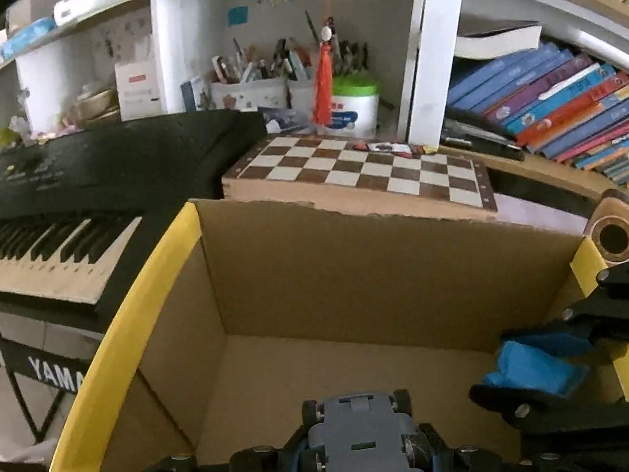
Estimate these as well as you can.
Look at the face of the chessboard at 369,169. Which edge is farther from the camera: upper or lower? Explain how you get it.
Normal (right, down, forward): (-0.03, -0.81, -0.58)
Result: Upper
